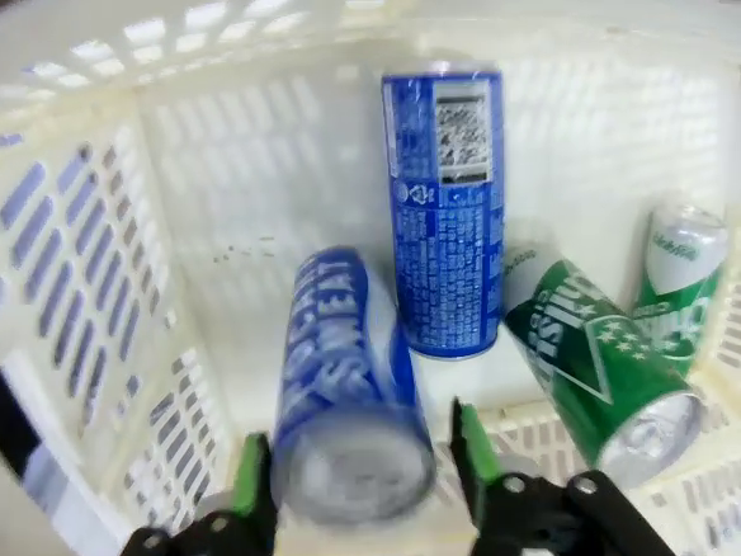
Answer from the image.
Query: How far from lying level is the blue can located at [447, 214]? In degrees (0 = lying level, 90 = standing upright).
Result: 0 degrees
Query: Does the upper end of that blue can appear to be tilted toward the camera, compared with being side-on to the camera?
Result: yes
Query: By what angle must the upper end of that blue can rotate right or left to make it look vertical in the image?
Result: turn it right by 2 degrees
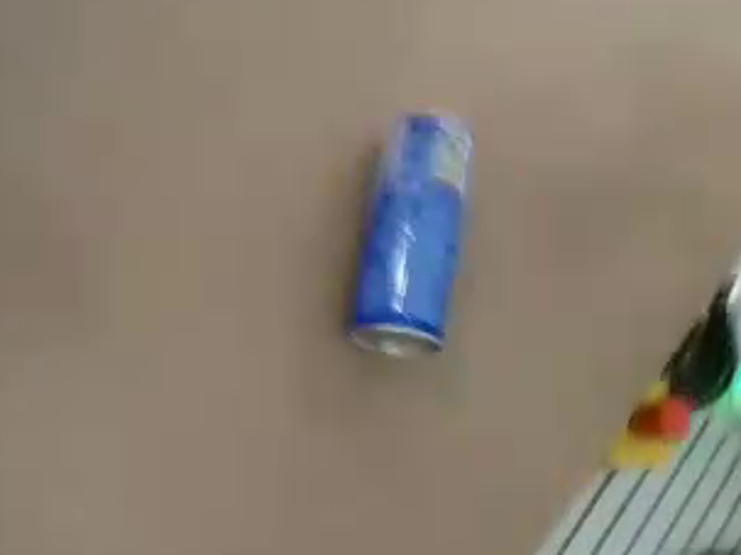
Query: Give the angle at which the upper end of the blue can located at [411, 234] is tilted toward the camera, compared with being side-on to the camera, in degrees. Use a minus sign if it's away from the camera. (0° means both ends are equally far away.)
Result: -25
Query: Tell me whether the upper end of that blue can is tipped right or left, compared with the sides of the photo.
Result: right
